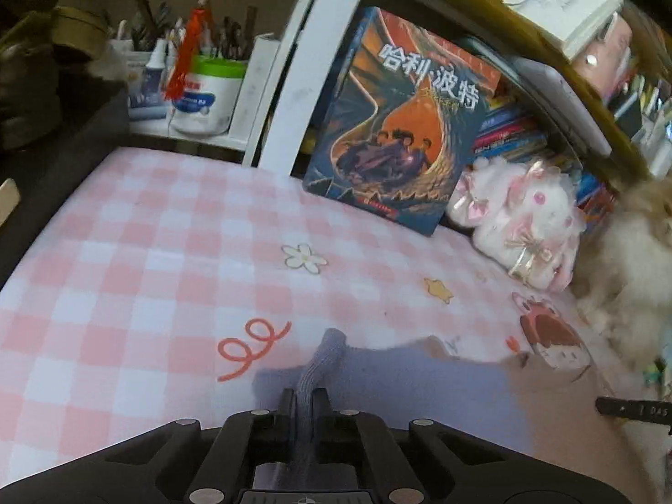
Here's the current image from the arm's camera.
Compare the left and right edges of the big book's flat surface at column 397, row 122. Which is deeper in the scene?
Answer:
right
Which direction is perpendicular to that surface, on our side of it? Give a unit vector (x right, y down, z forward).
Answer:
[0.09, 0.38, -0.92]
